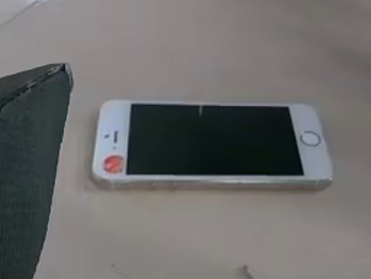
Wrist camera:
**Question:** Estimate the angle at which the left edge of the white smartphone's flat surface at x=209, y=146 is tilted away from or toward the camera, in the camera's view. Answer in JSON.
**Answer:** {"direction": "toward", "degrees": 5}

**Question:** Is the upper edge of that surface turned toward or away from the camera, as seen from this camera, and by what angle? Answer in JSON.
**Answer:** {"direction": "away", "degrees": 41}

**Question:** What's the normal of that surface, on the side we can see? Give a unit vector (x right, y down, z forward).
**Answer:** x=0.04, y=-0.66, z=-0.75

